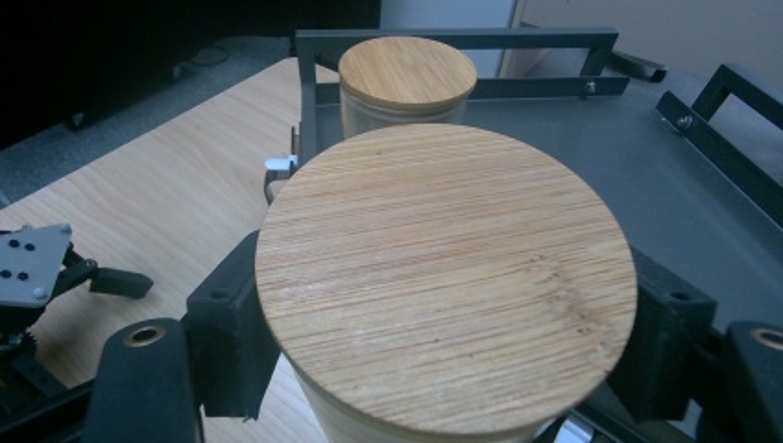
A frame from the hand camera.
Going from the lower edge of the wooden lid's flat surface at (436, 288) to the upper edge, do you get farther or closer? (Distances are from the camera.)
Farther
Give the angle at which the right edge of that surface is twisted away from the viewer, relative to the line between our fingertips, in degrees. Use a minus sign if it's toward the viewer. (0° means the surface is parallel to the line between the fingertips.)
1
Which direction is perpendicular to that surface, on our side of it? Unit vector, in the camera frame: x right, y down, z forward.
[0.02, -0.66, -0.75]
